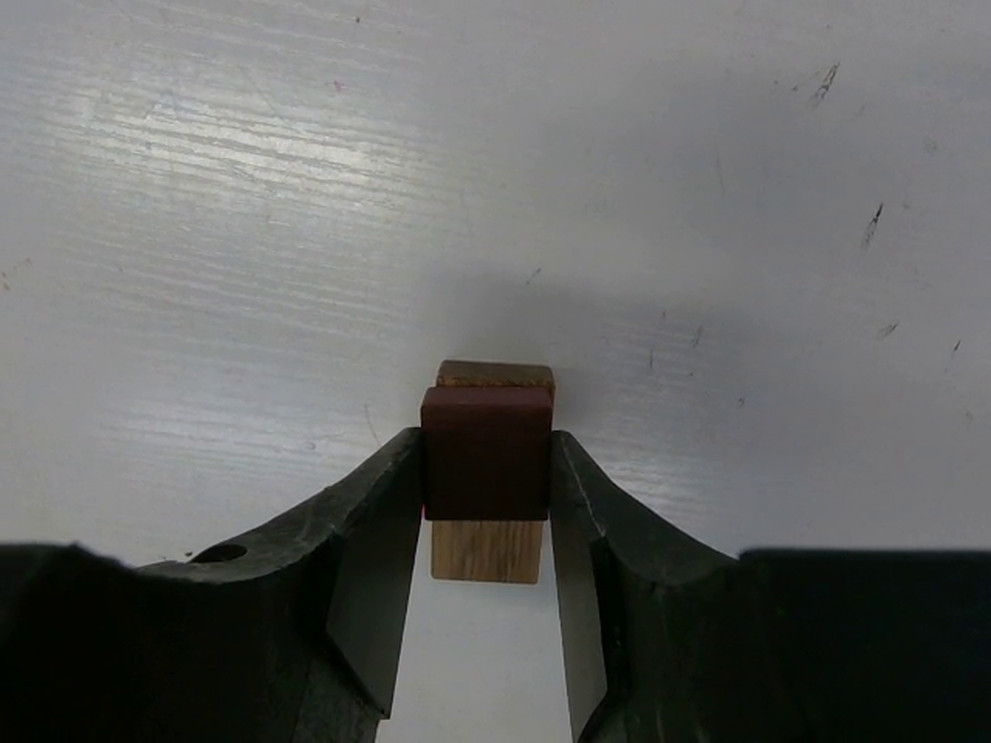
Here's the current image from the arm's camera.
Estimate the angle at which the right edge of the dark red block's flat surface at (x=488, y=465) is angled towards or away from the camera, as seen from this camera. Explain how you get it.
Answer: Normal (right, down, forward): (-0.04, 0.29, -0.96)
Result: towards by 3 degrees
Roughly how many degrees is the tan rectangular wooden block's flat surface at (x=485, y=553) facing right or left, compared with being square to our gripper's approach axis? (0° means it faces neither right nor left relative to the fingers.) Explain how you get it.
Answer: Normal (right, down, forward): (-0.05, 0.36, -0.93)
Fingers: (0.02, -0.77, 0.64)
Result: left by 1 degree
